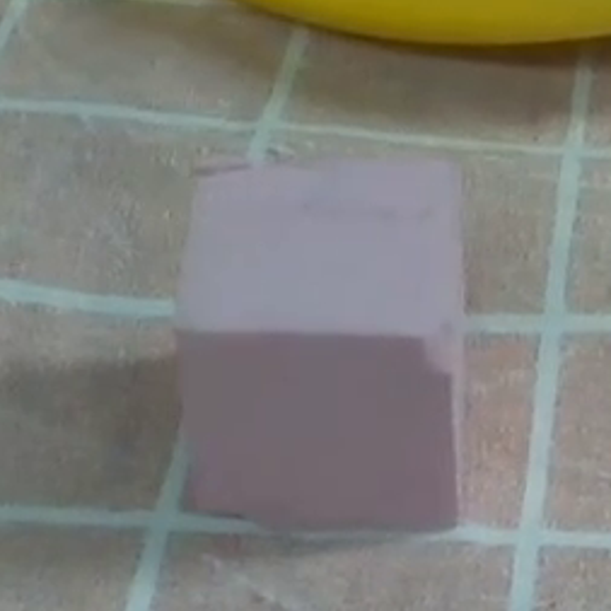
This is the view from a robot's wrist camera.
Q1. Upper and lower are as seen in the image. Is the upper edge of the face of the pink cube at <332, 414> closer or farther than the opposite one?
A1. Closer.

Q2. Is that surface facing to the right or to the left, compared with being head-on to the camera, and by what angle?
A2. 11 degrees to the left.

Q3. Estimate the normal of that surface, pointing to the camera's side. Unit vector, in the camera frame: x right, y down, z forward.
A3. (-0.15, 0.67, -0.72)

